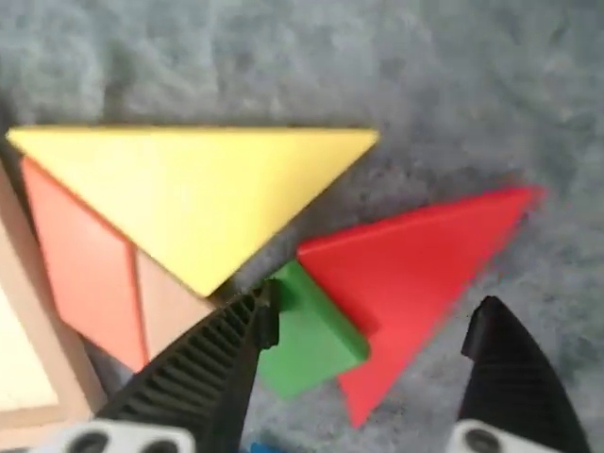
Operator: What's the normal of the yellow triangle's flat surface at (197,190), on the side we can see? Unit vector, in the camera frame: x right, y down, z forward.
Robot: x=-0.01, y=0.38, z=-0.93
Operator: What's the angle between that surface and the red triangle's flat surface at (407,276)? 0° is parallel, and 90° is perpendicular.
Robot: 8°
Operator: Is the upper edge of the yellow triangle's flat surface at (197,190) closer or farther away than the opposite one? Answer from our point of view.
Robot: Closer
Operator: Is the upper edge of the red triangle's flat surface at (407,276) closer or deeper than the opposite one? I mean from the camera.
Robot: Closer
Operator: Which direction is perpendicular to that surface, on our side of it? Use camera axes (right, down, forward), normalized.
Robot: x=-0.13, y=0.43, z=-0.89
